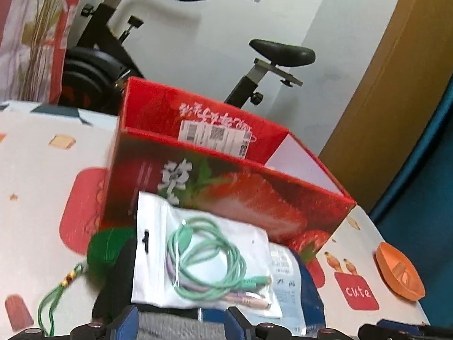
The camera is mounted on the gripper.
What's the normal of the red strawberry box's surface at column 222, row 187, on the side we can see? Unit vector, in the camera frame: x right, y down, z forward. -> (0.24, 0.51, -0.83)
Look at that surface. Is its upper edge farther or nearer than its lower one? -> Nearer.
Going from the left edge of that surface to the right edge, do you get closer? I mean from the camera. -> No.
